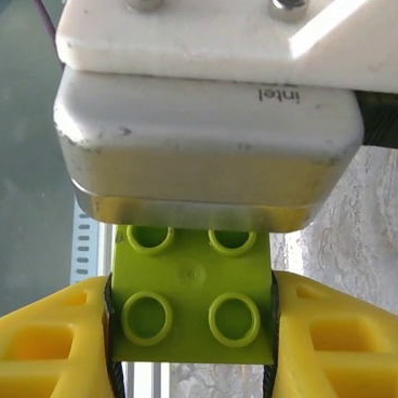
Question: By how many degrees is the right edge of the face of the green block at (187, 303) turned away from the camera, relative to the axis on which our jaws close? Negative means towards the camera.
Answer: -5

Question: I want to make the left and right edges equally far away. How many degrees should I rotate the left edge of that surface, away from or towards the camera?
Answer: turn it 5° towards the camera

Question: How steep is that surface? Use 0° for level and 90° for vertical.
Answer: 32°

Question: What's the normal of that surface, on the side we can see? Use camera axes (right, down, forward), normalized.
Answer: (-0.06, -0.18, -0.98)

